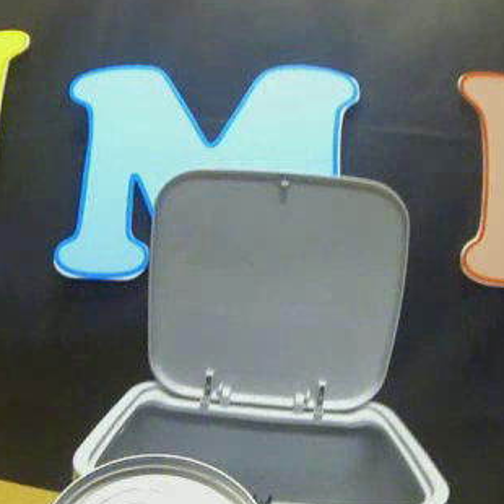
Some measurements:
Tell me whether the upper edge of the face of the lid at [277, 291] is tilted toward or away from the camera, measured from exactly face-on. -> Toward
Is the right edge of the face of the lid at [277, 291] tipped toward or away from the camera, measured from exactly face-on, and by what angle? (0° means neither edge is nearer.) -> 3° away
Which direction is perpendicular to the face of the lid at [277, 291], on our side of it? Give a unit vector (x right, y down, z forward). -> [0.01, 0.14, -0.99]
